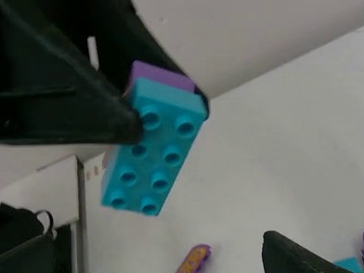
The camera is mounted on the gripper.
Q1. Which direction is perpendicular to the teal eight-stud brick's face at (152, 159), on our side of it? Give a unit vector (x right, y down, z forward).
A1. [0.13, 0.44, -0.89]

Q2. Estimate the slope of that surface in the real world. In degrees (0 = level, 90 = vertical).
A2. 80°.

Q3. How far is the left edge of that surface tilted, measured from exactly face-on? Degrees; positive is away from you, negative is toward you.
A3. -4

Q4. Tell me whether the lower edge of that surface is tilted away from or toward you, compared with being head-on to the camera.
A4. Away from me.

